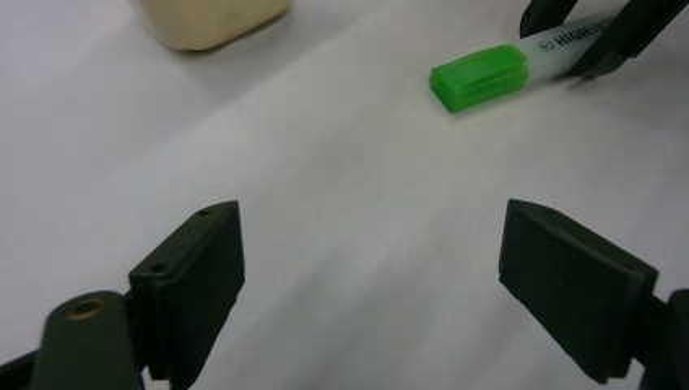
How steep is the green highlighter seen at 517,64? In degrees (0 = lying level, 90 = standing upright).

3 deg.

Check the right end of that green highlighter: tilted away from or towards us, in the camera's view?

Away.

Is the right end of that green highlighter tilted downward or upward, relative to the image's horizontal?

Up.

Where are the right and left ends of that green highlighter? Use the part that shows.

624,22 and 433,95

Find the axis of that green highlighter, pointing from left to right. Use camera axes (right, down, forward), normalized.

[0.92, -0.38, 0.13]

